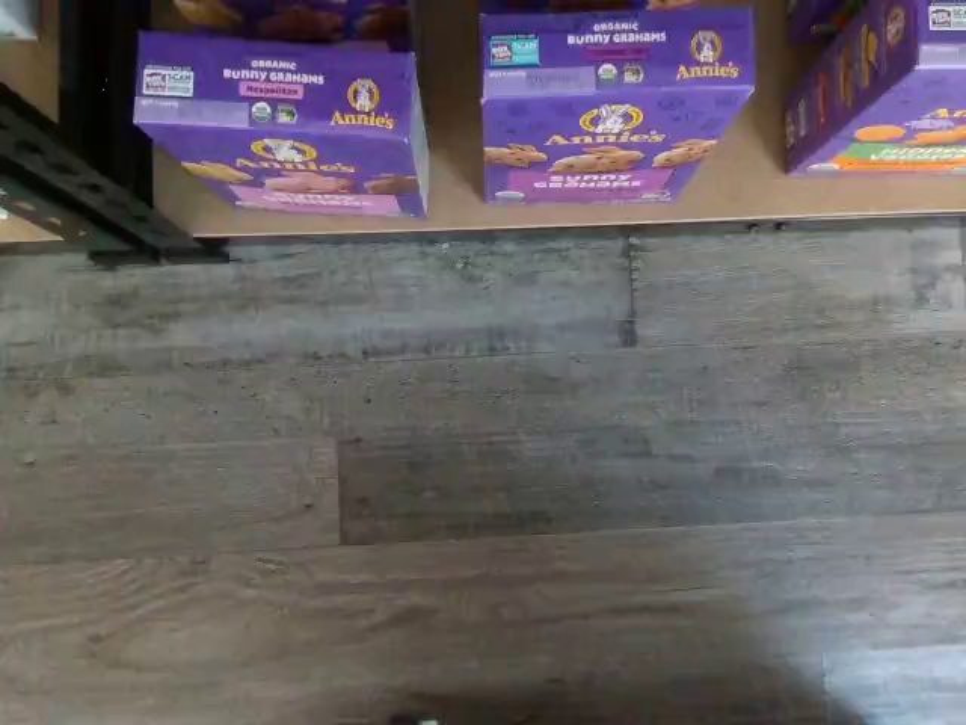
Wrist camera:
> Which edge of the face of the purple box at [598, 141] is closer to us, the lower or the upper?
upper
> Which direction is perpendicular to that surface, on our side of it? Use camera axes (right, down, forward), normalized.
(0.03, 0.99, -0.12)
